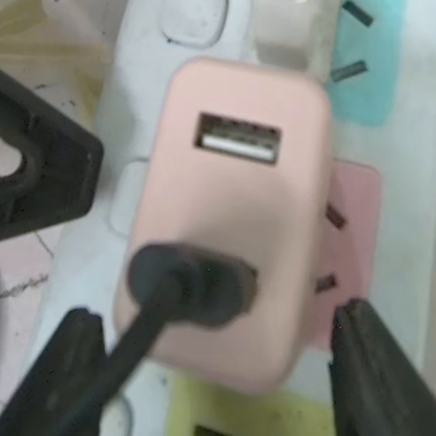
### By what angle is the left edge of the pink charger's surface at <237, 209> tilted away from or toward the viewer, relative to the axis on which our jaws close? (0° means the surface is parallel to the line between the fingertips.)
9 degrees away from the viewer

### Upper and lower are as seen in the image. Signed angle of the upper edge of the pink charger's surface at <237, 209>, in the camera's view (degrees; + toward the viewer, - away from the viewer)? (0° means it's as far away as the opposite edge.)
-1

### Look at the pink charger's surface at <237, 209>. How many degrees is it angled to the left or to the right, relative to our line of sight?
6 degrees to the left

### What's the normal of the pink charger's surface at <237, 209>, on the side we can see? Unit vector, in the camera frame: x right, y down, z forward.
x=-0.14, y=-0.01, z=-0.99

